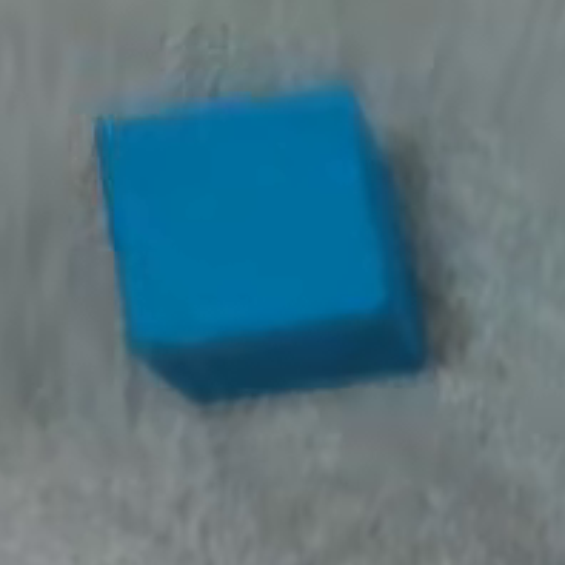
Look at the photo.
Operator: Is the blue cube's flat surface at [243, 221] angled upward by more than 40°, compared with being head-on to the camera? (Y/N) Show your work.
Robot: Normal (right, down, forward): [-0.15, -0.23, -0.96]
Result: N
